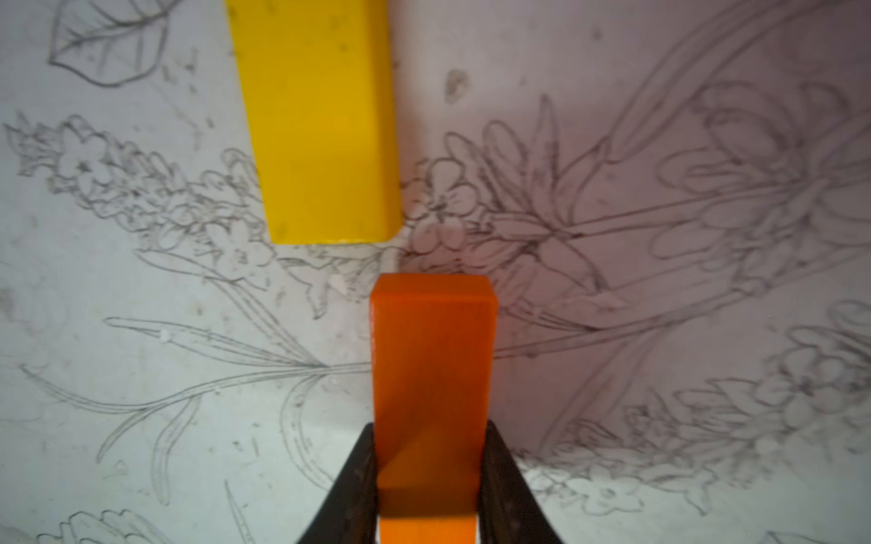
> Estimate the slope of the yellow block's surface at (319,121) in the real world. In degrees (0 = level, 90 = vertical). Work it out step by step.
Normal (right, down, forward): [-0.11, 0.31, -0.94]
Up: [-0.12, 0.31, -0.94]
Result: 1°
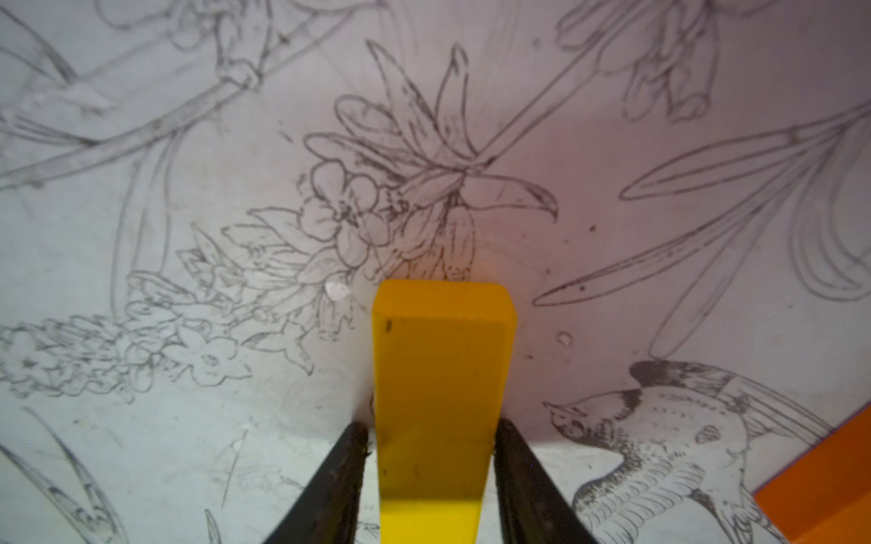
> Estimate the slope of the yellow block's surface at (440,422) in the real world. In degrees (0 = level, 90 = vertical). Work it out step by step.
Normal (right, down, forward): [0.02, 0.41, -0.91]
Up: [0.00, 0.42, -0.91]
Result: 1°
